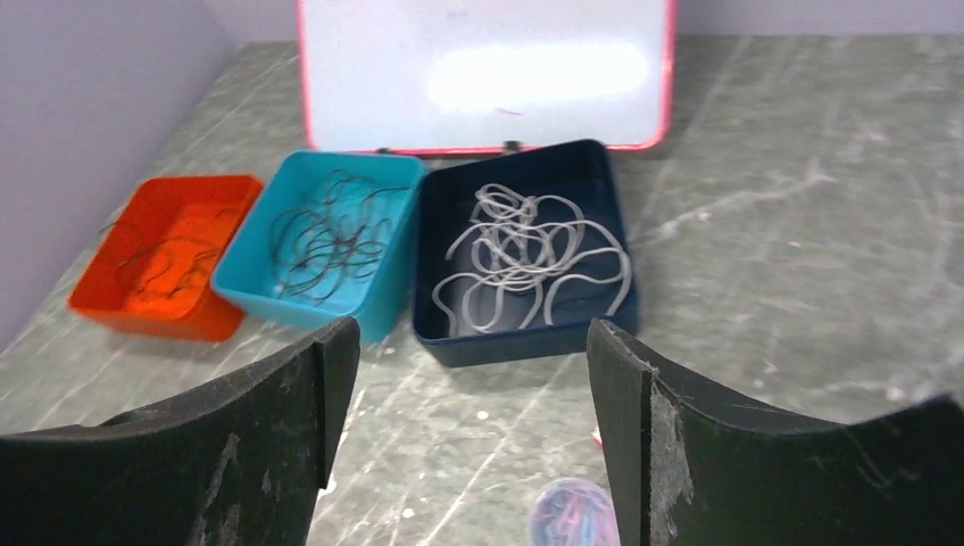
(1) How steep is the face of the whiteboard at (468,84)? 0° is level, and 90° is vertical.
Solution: 42°
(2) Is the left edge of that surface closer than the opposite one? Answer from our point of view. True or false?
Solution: False
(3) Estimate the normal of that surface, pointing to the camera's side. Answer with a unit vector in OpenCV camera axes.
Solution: (-0.39, 0.21, -0.90)
